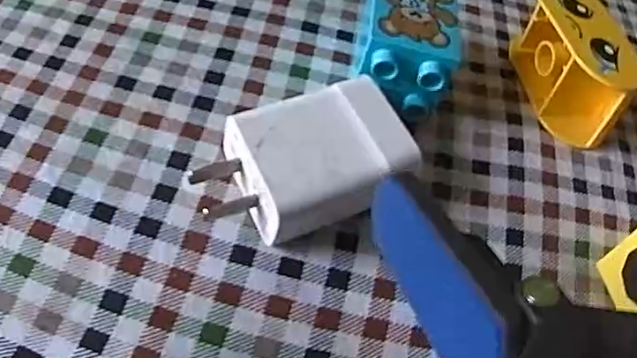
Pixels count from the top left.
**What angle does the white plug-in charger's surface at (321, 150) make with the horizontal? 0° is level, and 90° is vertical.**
2°.

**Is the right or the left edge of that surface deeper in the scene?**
Right.

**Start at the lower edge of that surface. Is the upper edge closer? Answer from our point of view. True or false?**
False.

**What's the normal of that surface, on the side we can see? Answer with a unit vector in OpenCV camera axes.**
[0.18, -0.48, -0.86]

